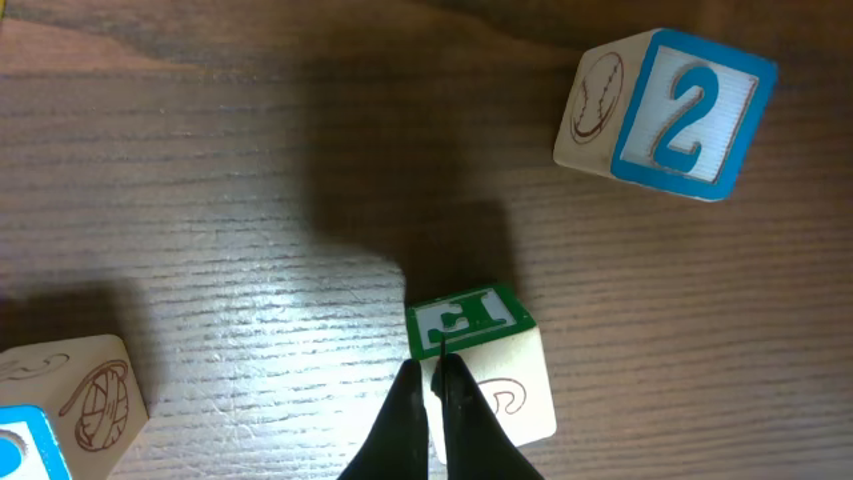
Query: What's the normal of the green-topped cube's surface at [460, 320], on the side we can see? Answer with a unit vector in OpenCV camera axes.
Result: [-0.19, -0.92, -0.35]
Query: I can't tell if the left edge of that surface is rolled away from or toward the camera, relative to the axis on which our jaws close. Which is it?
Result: Away
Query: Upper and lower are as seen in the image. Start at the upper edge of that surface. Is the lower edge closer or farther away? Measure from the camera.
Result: Closer
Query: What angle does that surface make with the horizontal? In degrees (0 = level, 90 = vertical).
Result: 86 degrees
